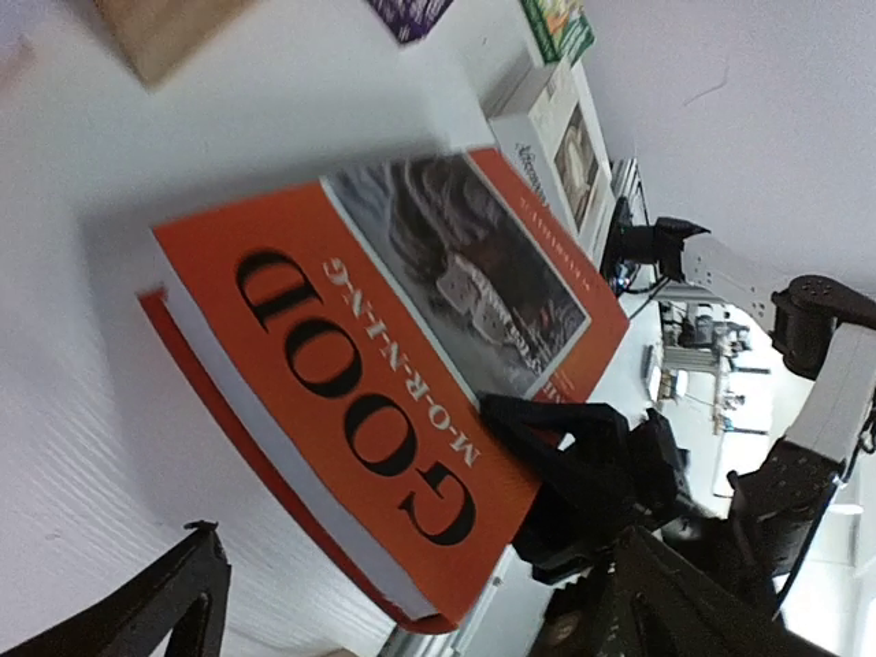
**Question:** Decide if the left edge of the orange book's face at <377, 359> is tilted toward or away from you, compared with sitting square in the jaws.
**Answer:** toward me

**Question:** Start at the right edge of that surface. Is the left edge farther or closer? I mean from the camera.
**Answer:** closer

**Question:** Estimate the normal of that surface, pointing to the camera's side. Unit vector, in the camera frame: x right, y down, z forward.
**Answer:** (0.56, -0.43, -0.71)

